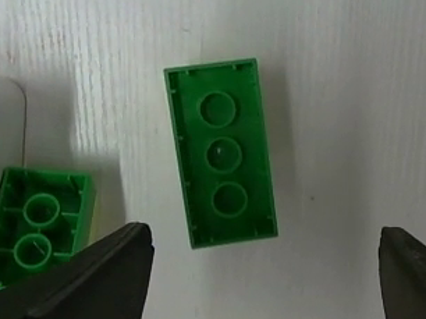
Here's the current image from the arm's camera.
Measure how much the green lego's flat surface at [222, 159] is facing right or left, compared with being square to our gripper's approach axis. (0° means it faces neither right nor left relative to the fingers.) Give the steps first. Normal (right, down, forward): [0.00, 0.11, -0.99]
Fingers: [0.09, -0.75, 0.65]
Result: 11° right
